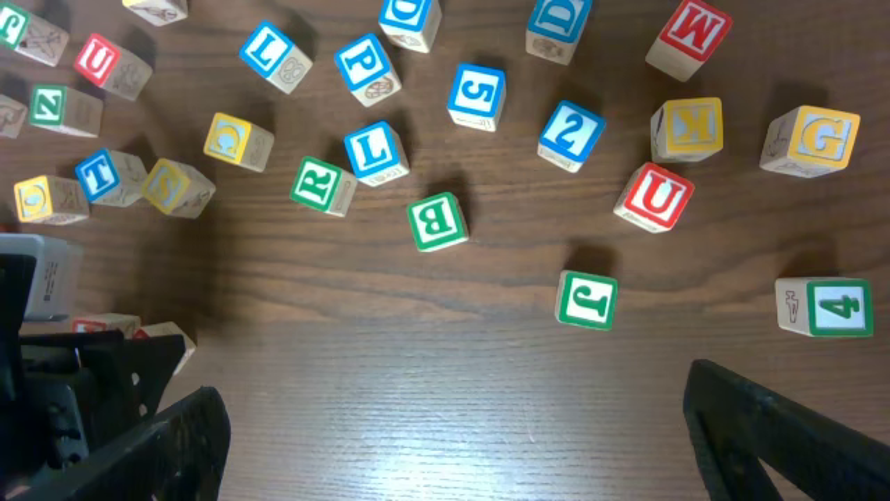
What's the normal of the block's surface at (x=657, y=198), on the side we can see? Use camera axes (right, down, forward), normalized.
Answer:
[-0.18, -0.02, -0.98]
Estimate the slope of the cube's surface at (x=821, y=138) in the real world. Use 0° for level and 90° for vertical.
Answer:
2 degrees.
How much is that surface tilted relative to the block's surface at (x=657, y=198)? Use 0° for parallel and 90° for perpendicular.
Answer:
1 degree.
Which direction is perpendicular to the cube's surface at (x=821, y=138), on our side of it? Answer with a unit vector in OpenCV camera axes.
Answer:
[-0.17, 0.00, -0.99]
